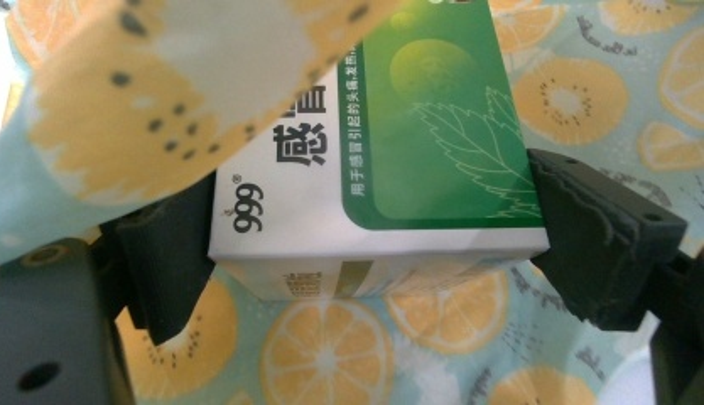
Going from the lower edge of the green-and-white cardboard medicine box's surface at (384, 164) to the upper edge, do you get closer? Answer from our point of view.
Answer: no
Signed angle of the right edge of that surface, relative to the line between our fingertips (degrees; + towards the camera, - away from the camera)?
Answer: -4
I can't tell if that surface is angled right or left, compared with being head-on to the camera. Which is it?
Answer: right
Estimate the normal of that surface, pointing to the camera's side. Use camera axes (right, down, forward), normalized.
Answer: x=0.09, y=-0.29, z=-0.95
